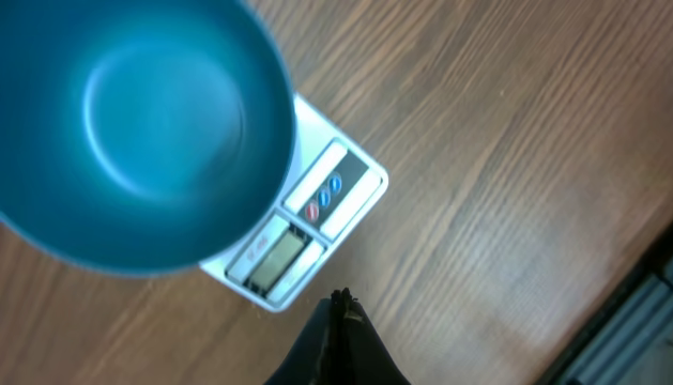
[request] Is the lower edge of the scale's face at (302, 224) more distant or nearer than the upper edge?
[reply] more distant
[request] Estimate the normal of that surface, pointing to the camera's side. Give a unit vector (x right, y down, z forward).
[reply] [0.19, 0.24, -0.95]
